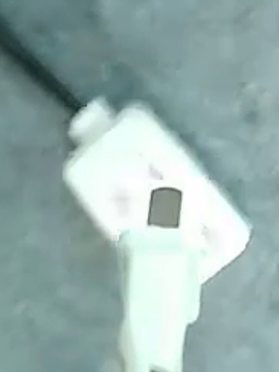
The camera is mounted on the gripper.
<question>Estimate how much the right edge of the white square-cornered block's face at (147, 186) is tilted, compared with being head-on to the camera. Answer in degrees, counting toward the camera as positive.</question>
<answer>7</answer>
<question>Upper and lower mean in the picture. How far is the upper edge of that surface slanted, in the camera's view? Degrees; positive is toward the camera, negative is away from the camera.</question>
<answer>4</answer>
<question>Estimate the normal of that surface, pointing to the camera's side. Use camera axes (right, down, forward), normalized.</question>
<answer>x=-0.13, y=0.06, z=-0.99</answer>
